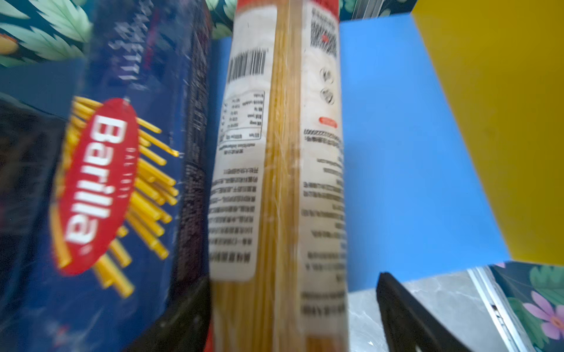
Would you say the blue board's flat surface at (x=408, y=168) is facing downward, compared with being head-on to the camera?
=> no
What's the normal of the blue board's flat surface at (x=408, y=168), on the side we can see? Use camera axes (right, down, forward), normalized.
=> [-0.04, -0.25, -0.97]
